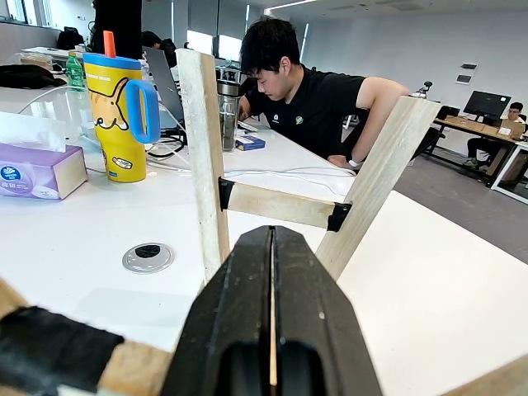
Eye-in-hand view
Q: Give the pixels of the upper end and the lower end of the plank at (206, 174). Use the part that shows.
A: (194, 49) and (216, 280)
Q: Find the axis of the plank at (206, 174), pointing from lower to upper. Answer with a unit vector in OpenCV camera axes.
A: [-0.01, -0.95, -0.30]
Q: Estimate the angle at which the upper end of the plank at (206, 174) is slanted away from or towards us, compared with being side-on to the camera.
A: towards by 14 deg
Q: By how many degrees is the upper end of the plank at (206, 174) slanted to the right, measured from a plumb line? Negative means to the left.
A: -9
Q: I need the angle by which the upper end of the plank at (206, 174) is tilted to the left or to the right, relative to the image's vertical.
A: left by 6 deg
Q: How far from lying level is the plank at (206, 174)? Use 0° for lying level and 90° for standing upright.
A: 76 deg
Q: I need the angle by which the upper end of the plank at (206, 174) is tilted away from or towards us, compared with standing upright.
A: away by 11 deg
